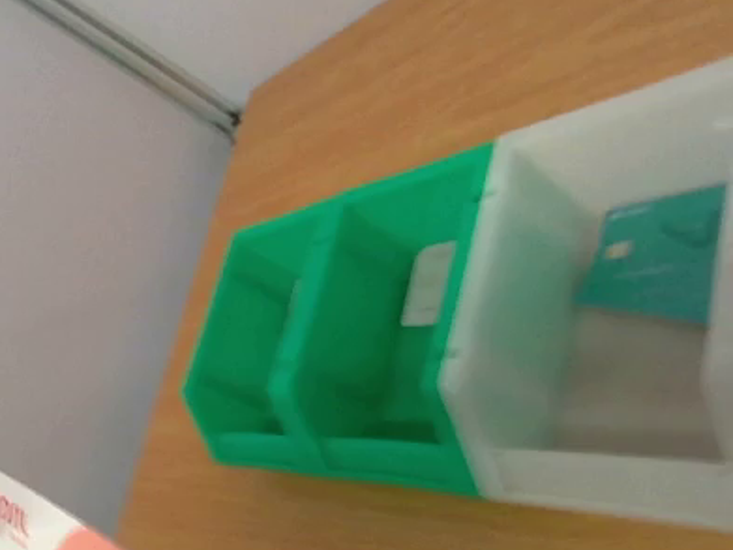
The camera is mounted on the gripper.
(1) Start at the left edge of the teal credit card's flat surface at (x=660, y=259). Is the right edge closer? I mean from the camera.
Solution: Yes
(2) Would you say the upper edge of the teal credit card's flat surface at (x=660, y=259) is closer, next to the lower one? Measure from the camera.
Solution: No
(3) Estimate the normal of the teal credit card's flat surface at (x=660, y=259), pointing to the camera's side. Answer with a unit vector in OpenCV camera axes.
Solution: x=-0.72, y=-0.38, z=-0.59
